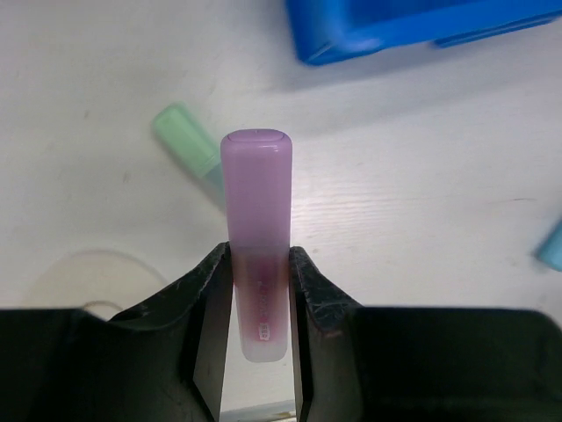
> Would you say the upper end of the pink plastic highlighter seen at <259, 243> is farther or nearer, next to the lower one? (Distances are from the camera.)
Nearer.
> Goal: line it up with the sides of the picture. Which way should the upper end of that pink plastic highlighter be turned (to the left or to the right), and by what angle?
Turn it 4° right.
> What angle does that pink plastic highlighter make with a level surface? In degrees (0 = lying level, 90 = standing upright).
18°.
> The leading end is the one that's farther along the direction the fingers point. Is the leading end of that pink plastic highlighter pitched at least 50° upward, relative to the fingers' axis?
Yes.
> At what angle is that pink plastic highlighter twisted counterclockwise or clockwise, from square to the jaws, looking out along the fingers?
2° CCW.
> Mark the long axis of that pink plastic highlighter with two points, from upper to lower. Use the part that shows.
<251, 129> and <268, 361>
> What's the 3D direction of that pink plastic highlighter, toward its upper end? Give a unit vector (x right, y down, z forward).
x=-0.03, y=-0.85, z=-0.53
